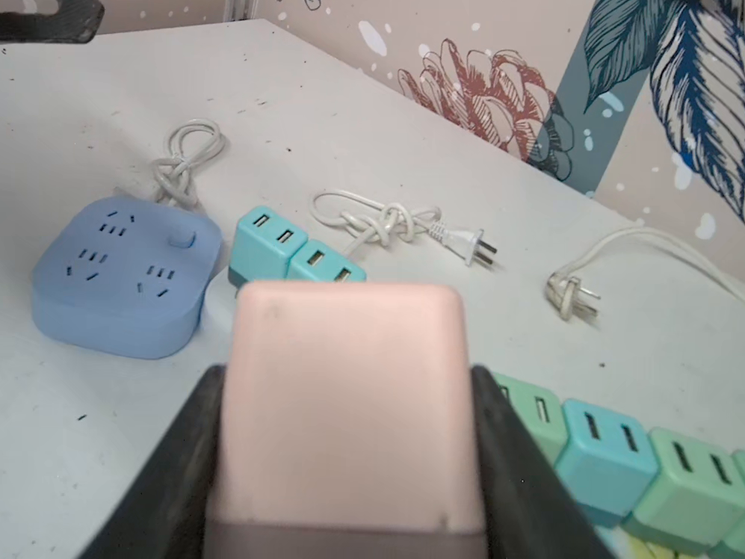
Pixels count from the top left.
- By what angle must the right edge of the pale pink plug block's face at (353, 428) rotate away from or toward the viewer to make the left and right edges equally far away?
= turn it 3° away from the viewer
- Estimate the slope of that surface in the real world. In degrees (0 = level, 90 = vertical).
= 38°
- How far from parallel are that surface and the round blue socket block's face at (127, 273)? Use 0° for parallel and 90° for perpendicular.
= 38°
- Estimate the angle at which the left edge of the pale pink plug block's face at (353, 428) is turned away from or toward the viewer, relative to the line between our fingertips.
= 4° away from the viewer
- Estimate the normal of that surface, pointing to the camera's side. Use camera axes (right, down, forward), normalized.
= x=-0.02, y=-0.23, z=-0.97
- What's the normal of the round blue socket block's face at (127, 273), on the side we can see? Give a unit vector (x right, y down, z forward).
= x=0.27, y=-0.71, z=-0.65
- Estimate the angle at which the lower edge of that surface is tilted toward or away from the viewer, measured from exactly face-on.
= 46° toward the viewer
